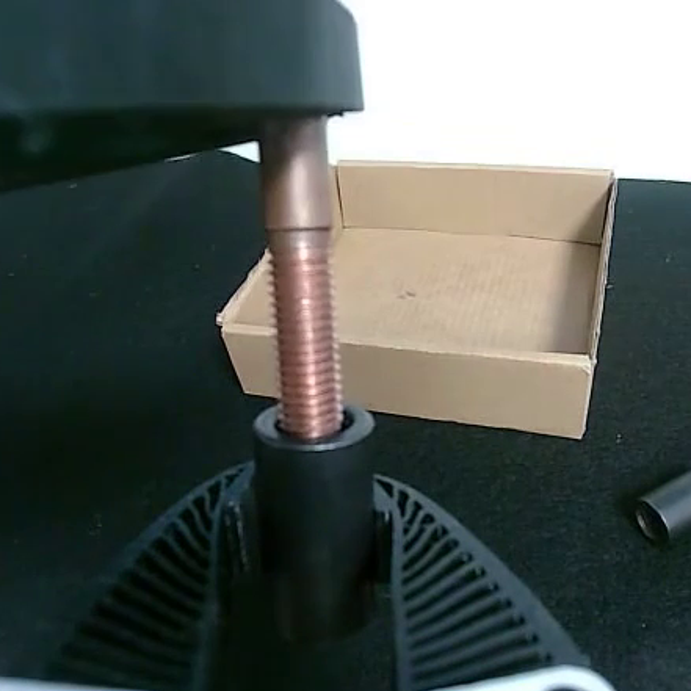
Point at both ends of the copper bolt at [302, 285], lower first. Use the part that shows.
[314, 441] and [290, 120]

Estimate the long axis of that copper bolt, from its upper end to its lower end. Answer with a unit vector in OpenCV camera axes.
[0.05, 0.96, 0.29]

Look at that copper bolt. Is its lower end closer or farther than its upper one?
Farther

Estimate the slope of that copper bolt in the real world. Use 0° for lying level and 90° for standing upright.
66 deg

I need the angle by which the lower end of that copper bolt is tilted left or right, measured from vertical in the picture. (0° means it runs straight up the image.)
Right by 4 deg

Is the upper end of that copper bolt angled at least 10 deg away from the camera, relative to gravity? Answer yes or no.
Yes

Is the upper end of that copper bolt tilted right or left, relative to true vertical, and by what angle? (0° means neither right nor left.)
Right by 7 deg

